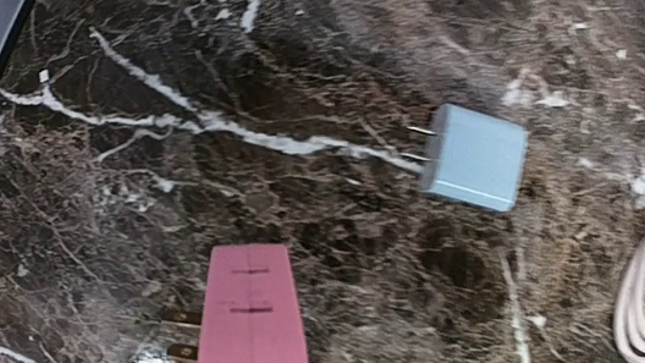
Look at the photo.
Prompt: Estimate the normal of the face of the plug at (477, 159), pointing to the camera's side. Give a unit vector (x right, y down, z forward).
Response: x=0.05, y=-0.02, z=-1.00

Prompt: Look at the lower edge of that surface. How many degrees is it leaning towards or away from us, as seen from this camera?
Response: 4° towards us

